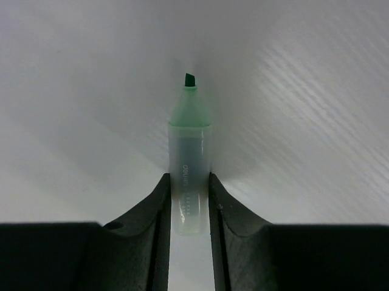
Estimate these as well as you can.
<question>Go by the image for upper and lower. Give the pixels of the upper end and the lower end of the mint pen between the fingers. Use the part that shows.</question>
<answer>[191, 74] and [189, 234]</answer>
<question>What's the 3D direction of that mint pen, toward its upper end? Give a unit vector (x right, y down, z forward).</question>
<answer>[0.02, -0.92, -0.39]</answer>
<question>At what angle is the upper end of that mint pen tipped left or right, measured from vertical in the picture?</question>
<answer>1° right</answer>
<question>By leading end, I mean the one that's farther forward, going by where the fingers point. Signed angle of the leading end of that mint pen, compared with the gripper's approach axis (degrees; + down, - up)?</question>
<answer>-64</answer>
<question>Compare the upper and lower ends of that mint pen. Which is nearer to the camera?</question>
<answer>upper</answer>
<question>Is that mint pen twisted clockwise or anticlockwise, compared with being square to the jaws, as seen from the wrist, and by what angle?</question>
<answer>1° clockwise</answer>
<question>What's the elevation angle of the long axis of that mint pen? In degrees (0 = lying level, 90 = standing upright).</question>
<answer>1°</answer>
